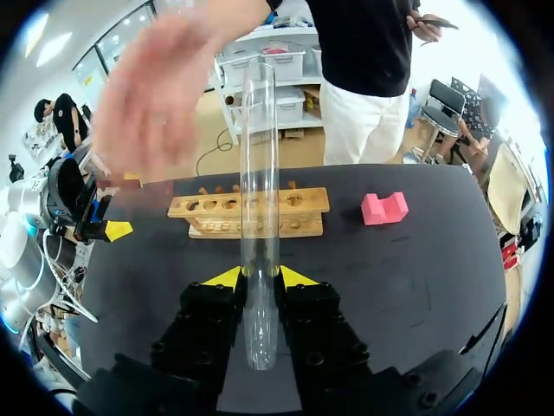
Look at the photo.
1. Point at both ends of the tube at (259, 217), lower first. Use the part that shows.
(260, 369) and (261, 63)
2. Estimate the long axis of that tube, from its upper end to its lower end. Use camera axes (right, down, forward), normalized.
[0.00, 1.00, -0.09]
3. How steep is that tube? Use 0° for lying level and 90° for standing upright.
27°.
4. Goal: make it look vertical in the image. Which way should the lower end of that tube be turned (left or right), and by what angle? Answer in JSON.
{"turn": "none", "degrees": 0}
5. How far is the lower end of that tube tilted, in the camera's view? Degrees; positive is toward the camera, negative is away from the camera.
5
